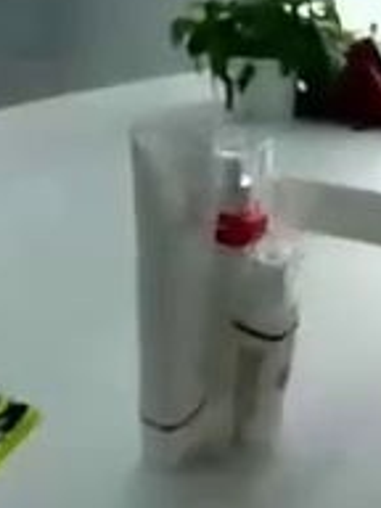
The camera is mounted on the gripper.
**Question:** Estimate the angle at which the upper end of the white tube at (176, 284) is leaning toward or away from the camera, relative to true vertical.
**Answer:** Away from the camera by 3°.

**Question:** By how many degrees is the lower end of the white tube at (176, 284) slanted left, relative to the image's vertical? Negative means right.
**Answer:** 1

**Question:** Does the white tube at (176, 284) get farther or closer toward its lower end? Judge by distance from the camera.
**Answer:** Farther.

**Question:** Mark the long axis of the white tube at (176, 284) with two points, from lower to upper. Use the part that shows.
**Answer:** (171, 465) and (174, 104)

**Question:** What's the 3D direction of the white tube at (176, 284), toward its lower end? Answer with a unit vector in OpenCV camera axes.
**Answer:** [-0.02, 0.92, 0.38]

